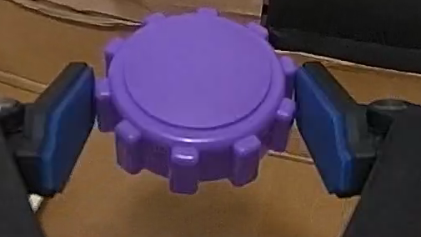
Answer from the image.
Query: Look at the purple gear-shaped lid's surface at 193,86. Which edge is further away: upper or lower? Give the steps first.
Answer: Normal (right, down, forward): (0.03, -0.53, -0.85)
Result: The upper edge.
